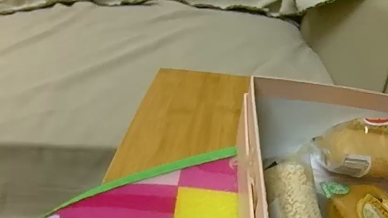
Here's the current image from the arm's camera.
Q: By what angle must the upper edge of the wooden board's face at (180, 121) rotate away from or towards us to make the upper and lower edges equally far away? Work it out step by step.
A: Normal (right, down, forward): (0.04, -0.86, -0.51)
Result: Turn it 57 degrees towards us
